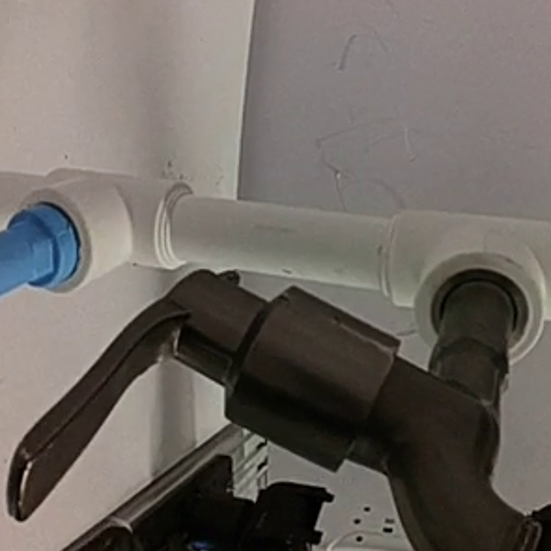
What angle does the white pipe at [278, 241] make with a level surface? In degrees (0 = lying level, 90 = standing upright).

86 degrees

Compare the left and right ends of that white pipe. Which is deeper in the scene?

Left

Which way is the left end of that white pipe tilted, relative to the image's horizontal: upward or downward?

Up

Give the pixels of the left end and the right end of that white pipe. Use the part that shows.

[170, 225] and [386, 257]

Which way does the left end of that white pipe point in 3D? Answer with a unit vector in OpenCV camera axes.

x=-0.94, y=-0.15, z=0.32

